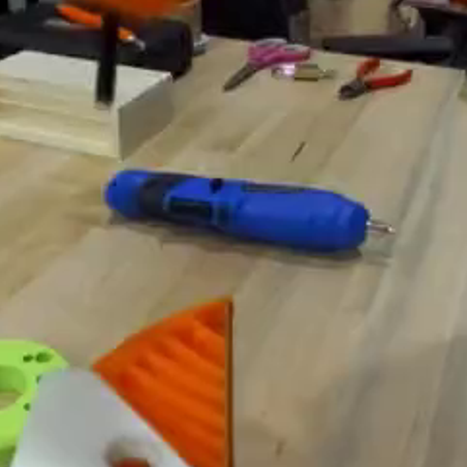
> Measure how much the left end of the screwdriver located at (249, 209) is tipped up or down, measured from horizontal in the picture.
Up by 8°
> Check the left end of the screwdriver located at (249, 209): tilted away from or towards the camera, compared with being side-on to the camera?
Away from the camera
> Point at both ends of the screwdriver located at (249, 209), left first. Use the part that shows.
(105, 188) and (394, 231)
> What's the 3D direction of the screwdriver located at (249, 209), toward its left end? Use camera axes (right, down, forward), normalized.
x=-0.95, y=-0.15, z=0.28
